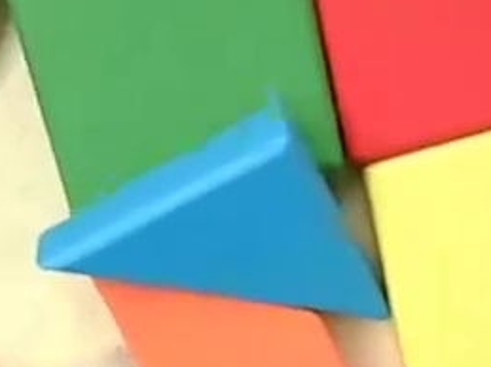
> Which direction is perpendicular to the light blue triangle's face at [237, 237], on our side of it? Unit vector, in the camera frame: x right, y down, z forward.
[0.13, 0.57, -0.81]
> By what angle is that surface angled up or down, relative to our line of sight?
38° down
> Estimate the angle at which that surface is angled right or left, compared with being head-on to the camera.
9° right
